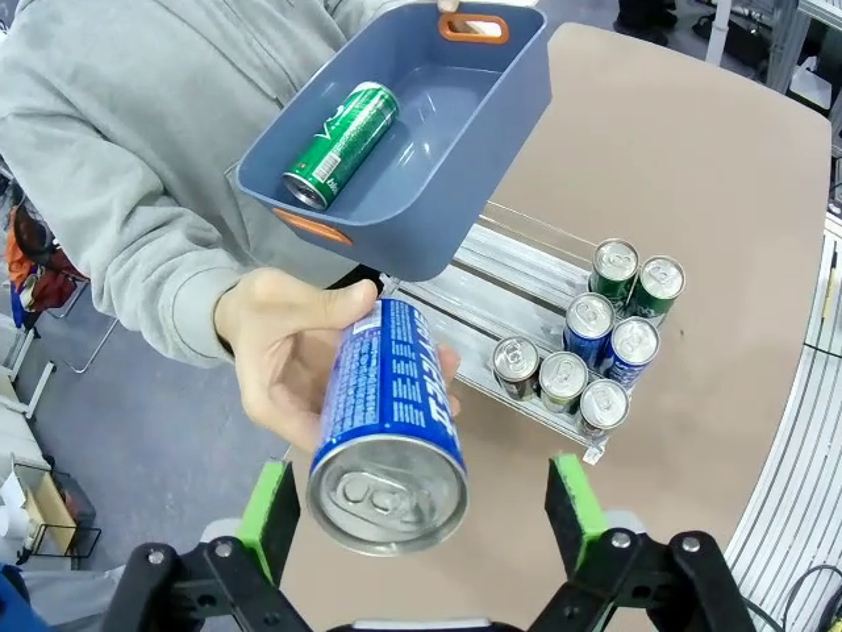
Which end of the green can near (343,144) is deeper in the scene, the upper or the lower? upper
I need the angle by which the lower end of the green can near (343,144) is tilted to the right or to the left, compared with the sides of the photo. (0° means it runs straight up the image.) 37 degrees left
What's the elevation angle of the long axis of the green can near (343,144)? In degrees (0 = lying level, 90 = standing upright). 2 degrees
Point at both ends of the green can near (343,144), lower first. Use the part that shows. (302,201) and (386,88)
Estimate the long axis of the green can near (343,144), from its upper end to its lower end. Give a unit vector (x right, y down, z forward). (-0.47, 0.85, -0.24)
